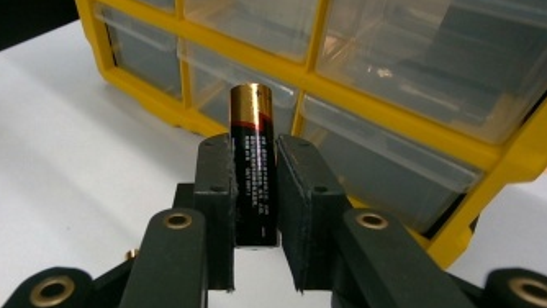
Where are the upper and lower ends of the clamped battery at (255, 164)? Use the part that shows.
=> (250, 84) and (260, 246)
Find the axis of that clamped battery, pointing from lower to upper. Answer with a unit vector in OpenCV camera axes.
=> (-0.07, -0.95, 0.30)
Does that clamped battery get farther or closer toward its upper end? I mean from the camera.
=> Farther.
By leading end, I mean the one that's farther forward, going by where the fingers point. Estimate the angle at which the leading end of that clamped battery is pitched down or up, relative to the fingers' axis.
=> Up by 52°.
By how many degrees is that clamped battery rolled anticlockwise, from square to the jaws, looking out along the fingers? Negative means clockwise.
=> 2
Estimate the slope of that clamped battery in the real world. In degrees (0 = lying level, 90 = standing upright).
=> 26°.
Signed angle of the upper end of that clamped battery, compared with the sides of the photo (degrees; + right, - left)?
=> -3
